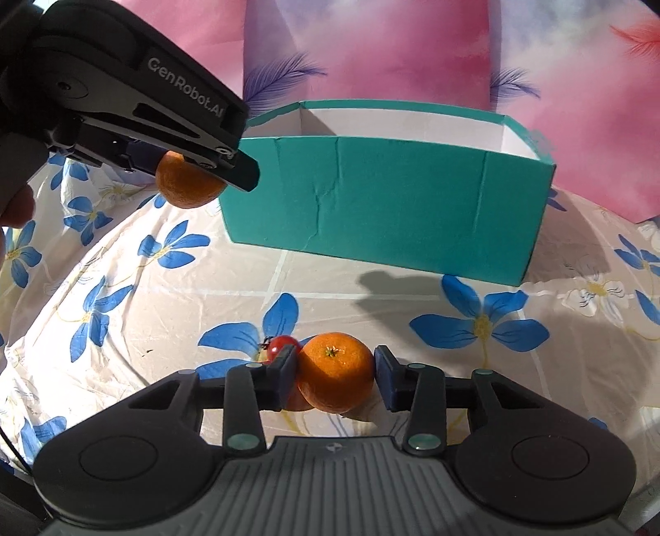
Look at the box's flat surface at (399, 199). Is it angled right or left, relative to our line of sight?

Left.

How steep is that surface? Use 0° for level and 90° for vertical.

89°.

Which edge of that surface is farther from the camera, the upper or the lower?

Lower.

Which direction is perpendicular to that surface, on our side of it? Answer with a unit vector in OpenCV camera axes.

[-0.32, 0.62, -0.72]

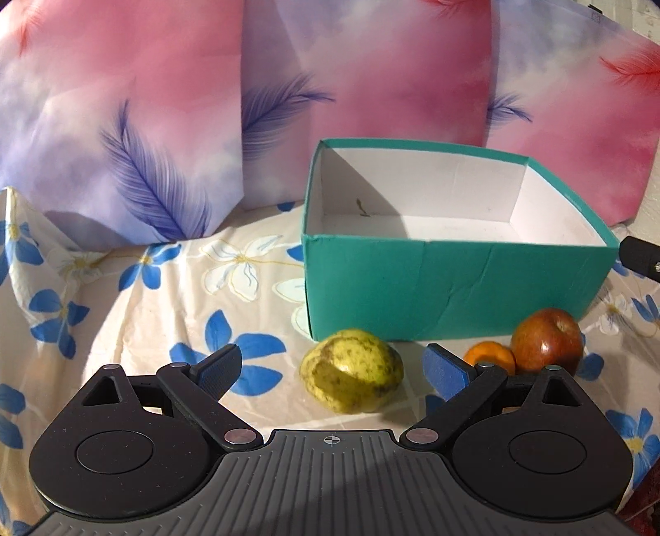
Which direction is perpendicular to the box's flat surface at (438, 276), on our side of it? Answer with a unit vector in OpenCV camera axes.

[-0.02, 0.66, -0.75]

